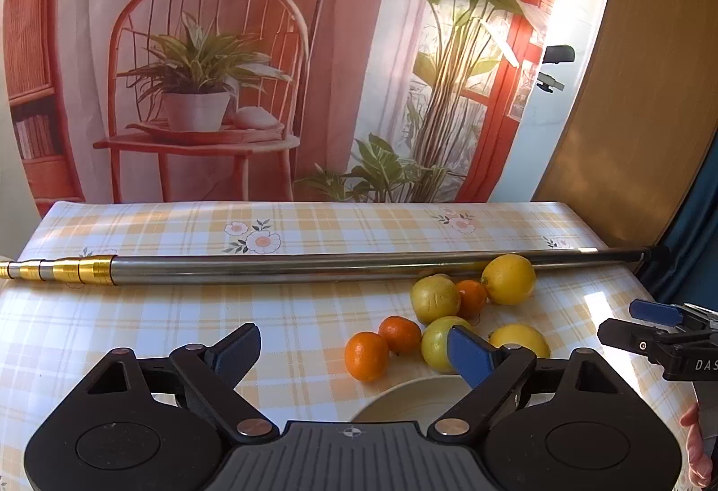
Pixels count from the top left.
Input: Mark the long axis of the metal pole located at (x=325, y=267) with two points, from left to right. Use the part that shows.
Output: (x=0, y=270) and (x=655, y=252)
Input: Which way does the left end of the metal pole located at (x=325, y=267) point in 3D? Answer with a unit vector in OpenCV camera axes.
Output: x=-0.96, y=0.01, z=-0.27
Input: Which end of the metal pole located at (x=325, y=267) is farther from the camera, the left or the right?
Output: right
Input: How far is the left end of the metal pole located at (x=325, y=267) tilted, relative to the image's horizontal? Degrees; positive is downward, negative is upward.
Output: 2
